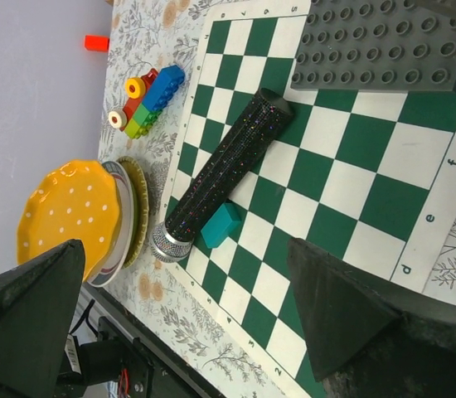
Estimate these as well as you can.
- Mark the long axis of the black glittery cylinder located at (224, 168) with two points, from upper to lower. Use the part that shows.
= (279, 95) and (172, 237)
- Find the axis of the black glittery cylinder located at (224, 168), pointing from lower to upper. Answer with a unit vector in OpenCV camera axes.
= x=0.54, y=-0.66, z=-0.52
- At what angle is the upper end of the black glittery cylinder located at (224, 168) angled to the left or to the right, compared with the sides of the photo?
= 37° to the right
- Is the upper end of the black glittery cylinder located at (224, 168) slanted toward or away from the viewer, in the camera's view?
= Toward the viewer
